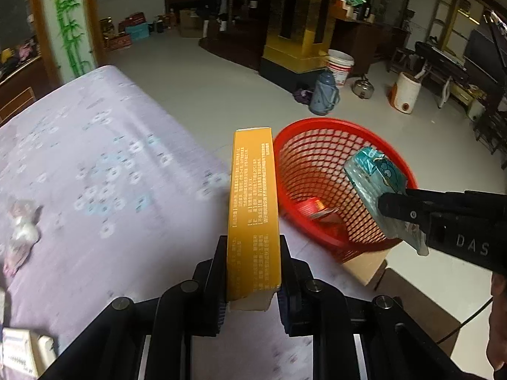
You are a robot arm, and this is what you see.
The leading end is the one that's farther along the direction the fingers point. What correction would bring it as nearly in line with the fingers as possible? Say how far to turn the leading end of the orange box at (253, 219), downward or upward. Turn it down by 41°.
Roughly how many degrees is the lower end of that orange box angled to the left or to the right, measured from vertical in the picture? 0°.
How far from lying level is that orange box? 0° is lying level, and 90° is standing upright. 4°.
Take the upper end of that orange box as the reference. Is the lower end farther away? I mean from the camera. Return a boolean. False
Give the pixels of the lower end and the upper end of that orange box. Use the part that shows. (253, 311) and (254, 127)
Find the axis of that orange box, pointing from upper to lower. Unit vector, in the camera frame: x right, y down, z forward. x=-0.01, y=0.84, z=-0.53
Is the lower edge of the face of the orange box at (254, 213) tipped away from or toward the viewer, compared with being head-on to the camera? Toward.
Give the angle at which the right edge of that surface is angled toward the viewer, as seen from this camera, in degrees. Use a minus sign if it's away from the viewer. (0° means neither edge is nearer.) 8
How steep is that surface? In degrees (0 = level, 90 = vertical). 10°.
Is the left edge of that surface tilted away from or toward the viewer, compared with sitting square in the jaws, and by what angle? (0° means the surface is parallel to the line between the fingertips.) Away by 8°.
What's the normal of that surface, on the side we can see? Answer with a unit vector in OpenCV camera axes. x=-0.12, y=-0.53, z=-0.84
